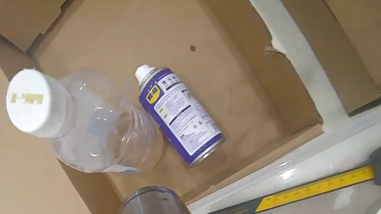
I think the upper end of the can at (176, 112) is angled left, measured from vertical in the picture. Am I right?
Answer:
Yes
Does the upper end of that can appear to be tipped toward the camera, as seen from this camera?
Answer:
No
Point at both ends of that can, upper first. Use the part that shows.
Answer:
(139, 66) and (210, 154)
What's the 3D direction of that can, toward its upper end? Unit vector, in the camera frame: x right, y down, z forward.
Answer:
x=-0.65, y=-0.72, z=0.26
